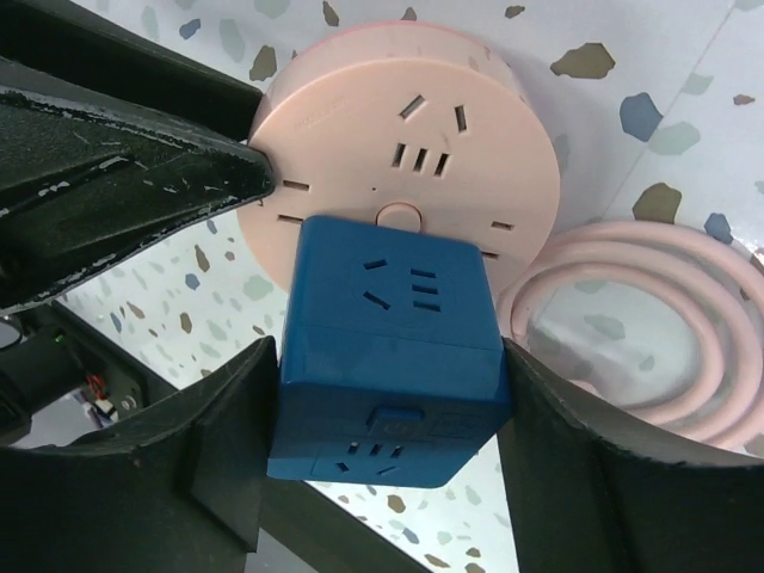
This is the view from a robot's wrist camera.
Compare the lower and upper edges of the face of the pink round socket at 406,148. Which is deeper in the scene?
The lower edge.
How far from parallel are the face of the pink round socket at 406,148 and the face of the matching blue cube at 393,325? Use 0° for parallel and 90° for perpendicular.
88°.
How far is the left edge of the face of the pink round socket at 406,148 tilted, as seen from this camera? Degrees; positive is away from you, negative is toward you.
-5
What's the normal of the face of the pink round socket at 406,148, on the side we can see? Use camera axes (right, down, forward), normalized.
x=0.03, y=0.72, z=-0.69
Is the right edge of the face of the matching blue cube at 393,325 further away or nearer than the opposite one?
Further away.
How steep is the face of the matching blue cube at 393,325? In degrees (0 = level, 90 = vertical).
82°.
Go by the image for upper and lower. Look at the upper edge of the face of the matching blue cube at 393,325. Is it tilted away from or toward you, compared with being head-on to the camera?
Away from me.
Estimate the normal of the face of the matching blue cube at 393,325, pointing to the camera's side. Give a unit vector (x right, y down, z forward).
x=0.22, y=-0.66, z=-0.72
